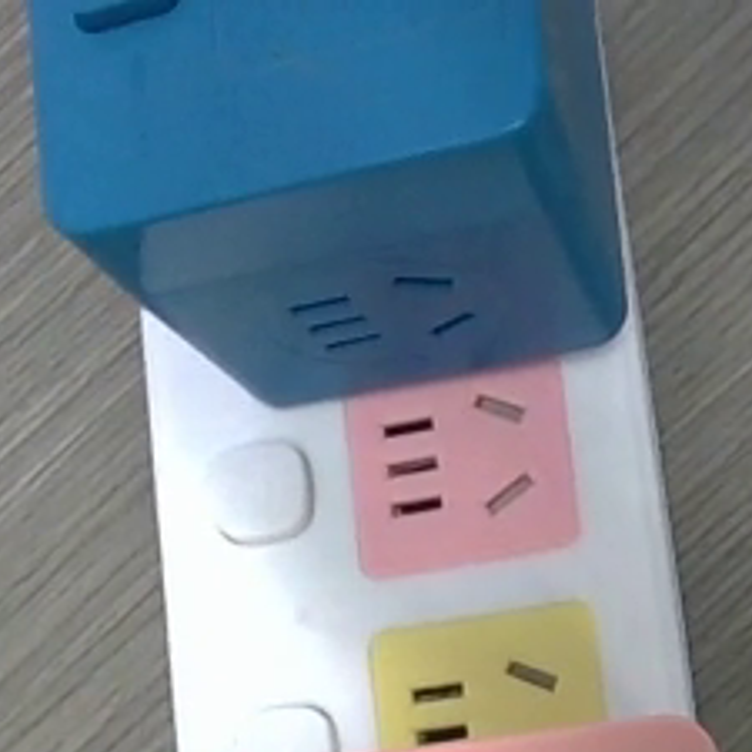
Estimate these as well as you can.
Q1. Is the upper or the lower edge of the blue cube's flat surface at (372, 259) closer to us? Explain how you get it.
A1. Normal (right, down, forward): [0.10, 0.90, -0.43]
Result: the upper edge

